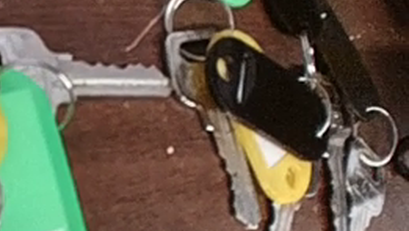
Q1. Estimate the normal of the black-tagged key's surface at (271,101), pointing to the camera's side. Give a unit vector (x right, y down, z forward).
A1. x=0.62, y=-0.21, z=-0.76

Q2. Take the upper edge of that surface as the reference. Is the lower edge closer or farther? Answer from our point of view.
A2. Closer.

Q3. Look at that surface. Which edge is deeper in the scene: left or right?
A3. Right.

